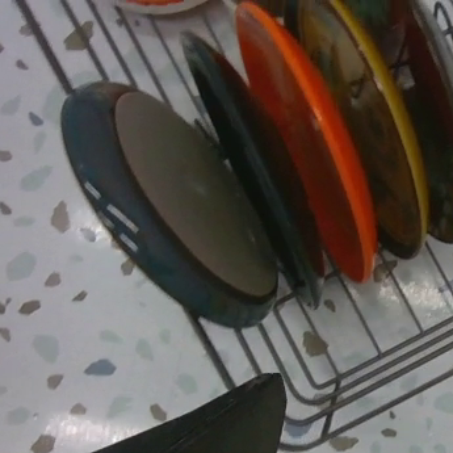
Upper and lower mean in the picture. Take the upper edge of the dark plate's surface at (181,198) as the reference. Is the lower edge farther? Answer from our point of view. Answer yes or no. no
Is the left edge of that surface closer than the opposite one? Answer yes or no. yes
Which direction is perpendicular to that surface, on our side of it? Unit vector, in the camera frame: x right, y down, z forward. [0.76, -0.52, -0.39]
